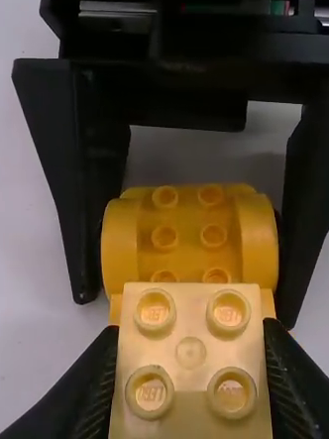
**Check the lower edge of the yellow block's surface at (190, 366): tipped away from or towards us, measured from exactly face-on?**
towards us

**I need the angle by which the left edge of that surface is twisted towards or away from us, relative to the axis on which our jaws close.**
1 degree away from us

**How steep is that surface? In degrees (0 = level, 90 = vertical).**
1 degree

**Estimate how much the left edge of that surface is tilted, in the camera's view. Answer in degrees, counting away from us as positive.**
1

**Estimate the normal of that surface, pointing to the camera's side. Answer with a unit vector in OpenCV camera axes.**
x=-0.08, y=-0.50, z=-0.86

